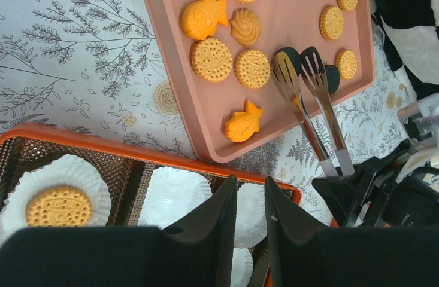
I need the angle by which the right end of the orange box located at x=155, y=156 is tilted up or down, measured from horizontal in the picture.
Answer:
down by 12 deg
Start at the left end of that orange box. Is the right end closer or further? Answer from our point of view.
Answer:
further
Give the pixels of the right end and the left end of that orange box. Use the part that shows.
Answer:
x=264, y=180 and x=4, y=124
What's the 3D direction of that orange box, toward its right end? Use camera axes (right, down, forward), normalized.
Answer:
[0.85, 0.24, 0.46]
